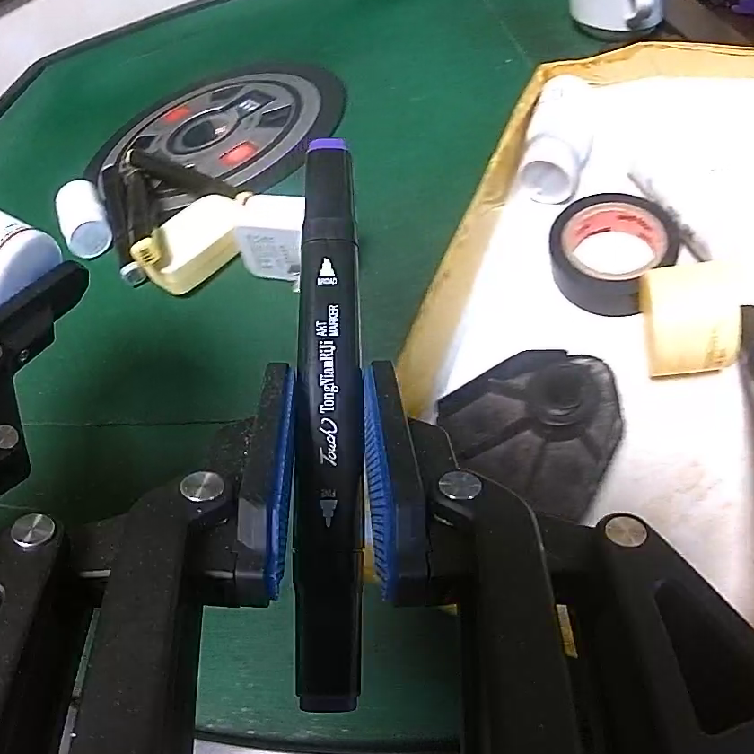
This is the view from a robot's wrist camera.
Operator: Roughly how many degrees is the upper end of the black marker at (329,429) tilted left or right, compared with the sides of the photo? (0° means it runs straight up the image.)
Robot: 0 degrees
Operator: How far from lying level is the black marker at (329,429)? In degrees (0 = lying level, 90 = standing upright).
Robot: 16 degrees
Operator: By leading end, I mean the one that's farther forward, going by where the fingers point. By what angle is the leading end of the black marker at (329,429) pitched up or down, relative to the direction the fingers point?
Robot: 44 degrees up
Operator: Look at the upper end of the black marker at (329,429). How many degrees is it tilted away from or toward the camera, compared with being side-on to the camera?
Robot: 16 degrees away from the camera
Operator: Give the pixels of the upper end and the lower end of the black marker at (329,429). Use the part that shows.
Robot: (328,139) and (327,713)
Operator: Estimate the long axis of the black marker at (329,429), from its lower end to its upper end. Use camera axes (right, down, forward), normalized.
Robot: x=-0.04, y=-0.96, z=0.29
